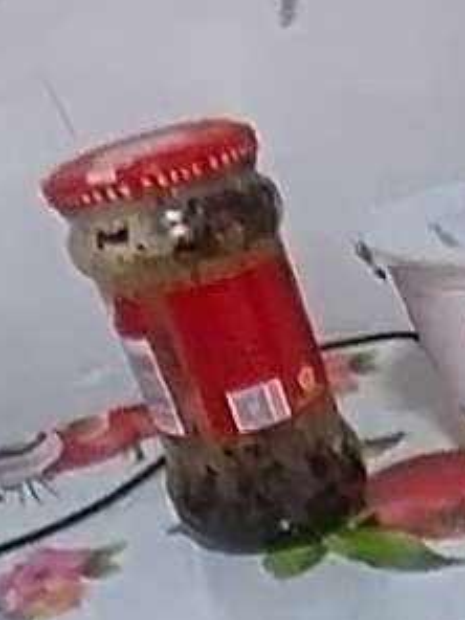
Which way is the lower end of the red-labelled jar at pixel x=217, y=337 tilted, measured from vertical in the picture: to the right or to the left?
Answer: right
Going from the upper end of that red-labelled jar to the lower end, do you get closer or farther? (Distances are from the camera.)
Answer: farther
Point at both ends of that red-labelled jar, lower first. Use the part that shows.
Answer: x=285, y=546 and x=140, y=133
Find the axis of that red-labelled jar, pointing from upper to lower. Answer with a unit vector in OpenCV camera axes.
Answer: (0.27, 0.92, 0.30)
